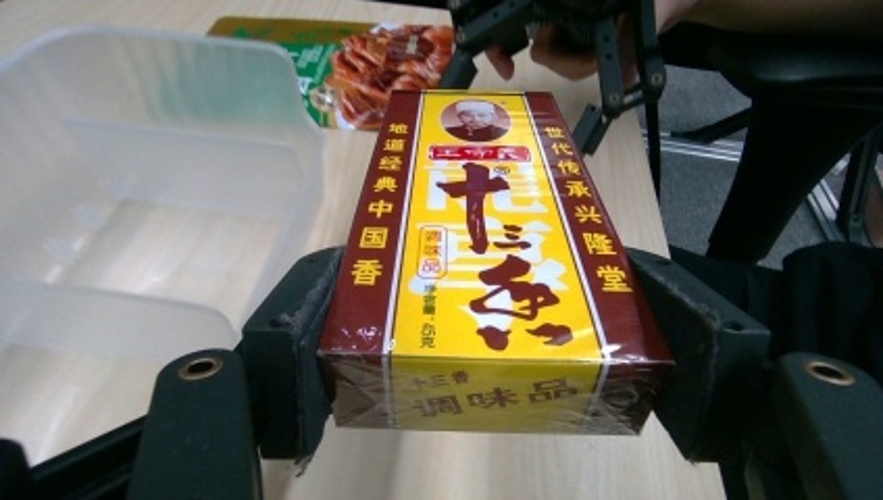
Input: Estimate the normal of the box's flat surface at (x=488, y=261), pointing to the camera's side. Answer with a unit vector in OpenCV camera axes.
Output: [0.01, -0.75, -0.66]
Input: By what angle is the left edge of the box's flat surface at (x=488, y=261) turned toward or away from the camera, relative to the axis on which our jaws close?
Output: toward the camera by 1°
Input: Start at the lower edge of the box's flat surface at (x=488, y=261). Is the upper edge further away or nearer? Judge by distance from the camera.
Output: further away
